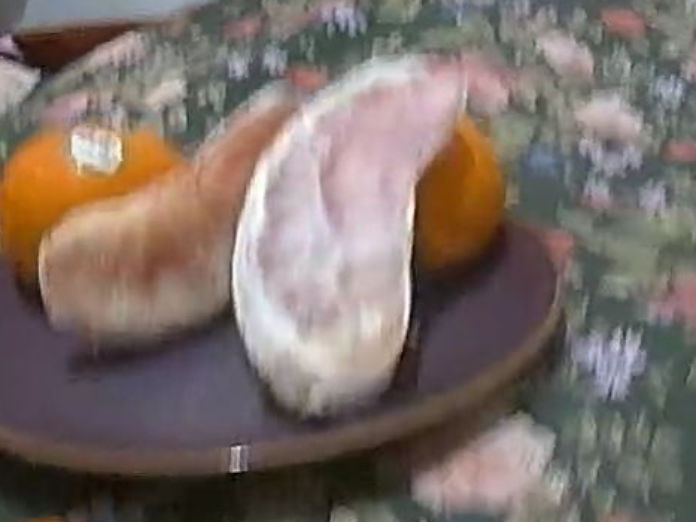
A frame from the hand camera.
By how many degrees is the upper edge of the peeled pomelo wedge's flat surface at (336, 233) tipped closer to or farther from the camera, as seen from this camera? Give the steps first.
Normal (right, down, forward): (-0.19, -0.54, -0.82)
Result: Farther by 35°.

